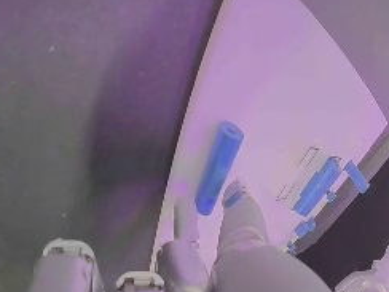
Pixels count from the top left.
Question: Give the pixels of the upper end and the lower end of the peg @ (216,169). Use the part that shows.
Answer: (235,125) and (199,213)

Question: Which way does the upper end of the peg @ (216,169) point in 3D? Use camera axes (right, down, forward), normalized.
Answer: [0.32, -0.79, -0.52]

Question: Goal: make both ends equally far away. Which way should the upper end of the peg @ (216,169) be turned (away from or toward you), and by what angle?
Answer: turn it 34° away from me

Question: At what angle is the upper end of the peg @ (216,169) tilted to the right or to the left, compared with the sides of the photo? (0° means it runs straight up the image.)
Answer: 23° to the right

